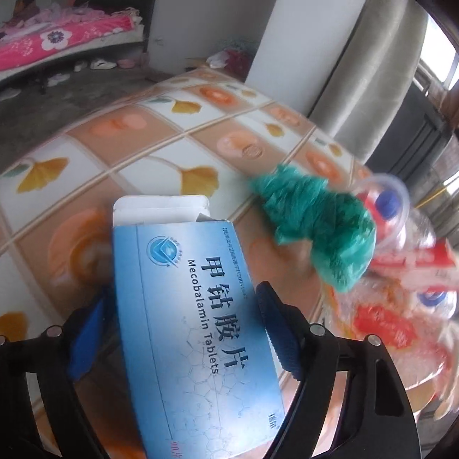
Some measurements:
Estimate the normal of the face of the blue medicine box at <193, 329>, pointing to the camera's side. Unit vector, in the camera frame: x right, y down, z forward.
x=0.34, y=-0.56, z=-0.76
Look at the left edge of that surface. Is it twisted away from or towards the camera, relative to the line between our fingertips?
Towards the camera.
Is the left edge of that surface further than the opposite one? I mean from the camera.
No.
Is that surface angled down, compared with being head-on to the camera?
No.
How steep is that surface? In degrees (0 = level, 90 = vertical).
2 degrees.
